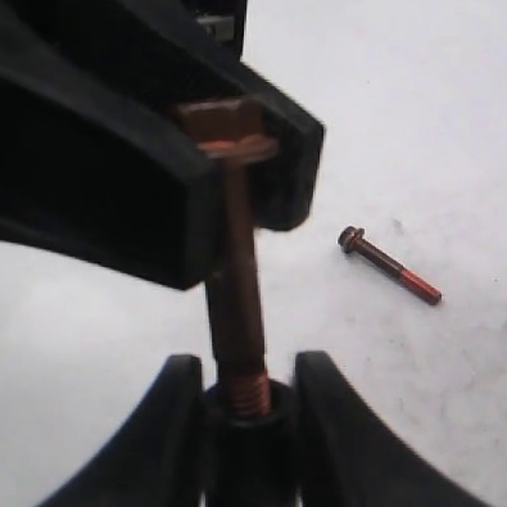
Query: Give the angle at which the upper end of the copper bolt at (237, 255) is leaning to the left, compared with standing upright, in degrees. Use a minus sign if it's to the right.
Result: -6
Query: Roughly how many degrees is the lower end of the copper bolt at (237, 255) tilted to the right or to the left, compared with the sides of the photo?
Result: 1 deg right.
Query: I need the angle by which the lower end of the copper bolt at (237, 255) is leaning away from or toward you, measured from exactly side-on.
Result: 17 deg away.
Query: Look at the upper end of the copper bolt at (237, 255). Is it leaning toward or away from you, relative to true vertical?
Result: Away.
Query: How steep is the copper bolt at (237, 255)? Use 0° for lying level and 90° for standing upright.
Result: 54 deg.
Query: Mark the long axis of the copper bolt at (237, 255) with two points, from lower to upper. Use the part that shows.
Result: (240, 416) and (234, 98)
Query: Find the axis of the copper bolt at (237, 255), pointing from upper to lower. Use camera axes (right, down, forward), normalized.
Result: (0.01, 0.96, 0.27)
